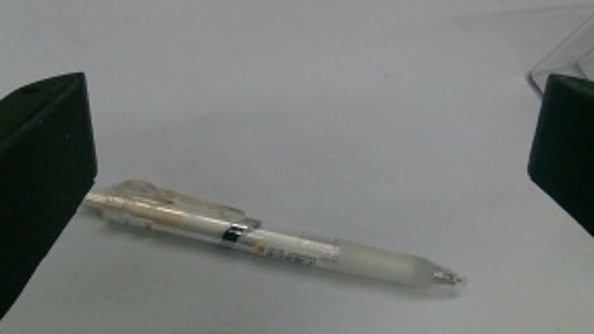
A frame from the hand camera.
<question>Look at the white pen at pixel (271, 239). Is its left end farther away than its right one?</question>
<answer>no</answer>
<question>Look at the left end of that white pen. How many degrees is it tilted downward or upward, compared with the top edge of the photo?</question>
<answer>upward by 14°</answer>
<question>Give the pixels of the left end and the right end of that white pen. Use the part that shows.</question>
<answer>(88, 191) and (464, 287)</answer>
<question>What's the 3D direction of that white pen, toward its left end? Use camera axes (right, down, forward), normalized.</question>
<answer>[-0.95, -0.25, -0.16]</answer>
